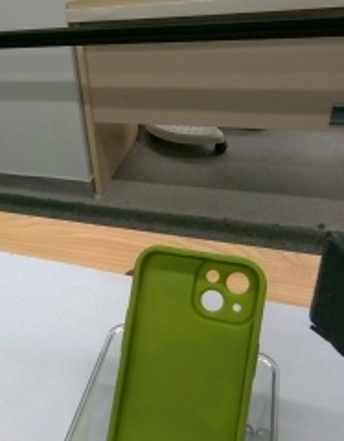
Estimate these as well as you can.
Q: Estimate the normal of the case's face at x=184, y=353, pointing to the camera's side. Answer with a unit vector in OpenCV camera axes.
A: x=-0.11, y=-0.13, z=-0.99
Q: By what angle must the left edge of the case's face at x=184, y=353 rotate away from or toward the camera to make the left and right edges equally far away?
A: Turn it toward the camera by 5 degrees
